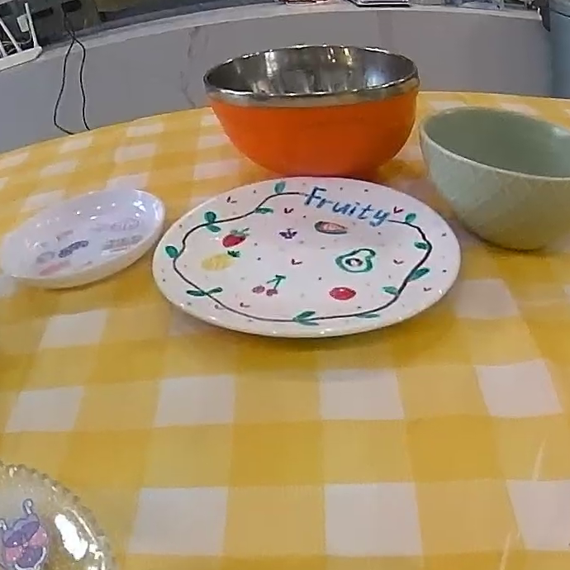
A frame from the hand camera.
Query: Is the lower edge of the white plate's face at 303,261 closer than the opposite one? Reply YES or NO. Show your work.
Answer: Normal (right, down, forward): [-0.09, -0.82, -0.57]
Result: YES
